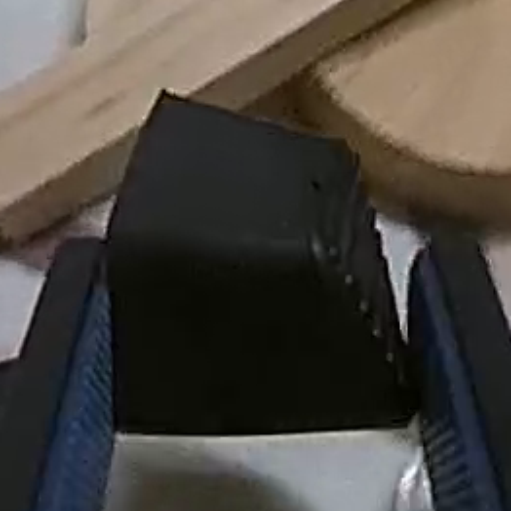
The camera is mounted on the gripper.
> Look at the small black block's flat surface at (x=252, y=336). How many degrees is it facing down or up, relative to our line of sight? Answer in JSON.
{"direction": "down", "degrees": 38}
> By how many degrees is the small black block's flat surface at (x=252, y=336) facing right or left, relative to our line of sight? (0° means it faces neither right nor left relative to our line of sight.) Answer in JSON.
{"direction": "left", "degrees": 4}
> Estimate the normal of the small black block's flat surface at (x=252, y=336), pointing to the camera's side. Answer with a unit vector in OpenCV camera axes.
(-0.06, 0.56, -0.83)
